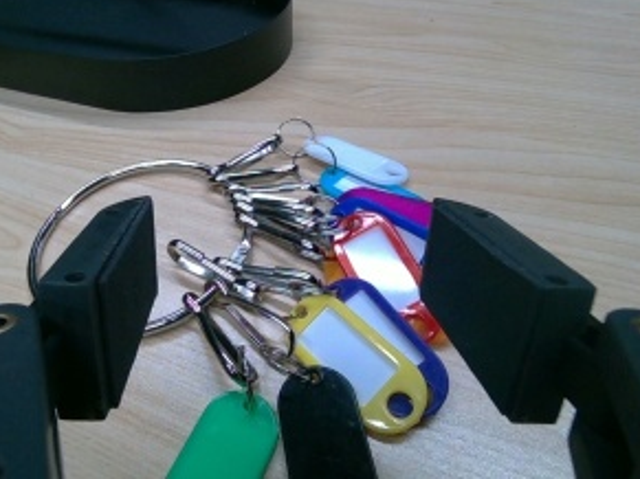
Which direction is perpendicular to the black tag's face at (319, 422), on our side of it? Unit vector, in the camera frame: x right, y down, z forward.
[-0.01, -0.62, -0.78]
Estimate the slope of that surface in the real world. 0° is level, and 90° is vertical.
5°.
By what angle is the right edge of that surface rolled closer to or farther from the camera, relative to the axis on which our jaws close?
8° closer to the camera.
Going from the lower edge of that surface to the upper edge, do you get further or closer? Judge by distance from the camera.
Further.
